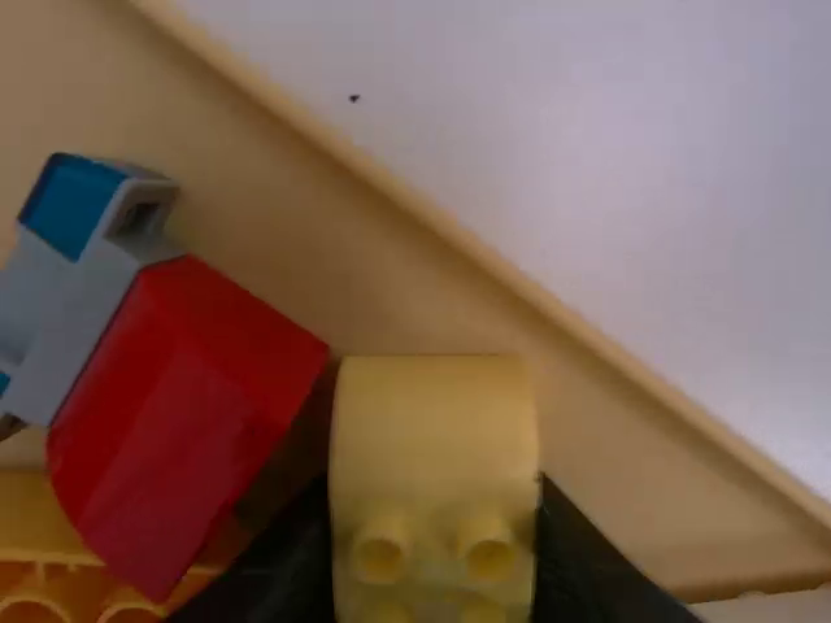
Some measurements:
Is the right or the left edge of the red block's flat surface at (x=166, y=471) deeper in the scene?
the left edge

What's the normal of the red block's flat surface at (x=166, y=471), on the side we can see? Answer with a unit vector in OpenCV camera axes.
x=-0.22, y=-0.04, z=-0.97

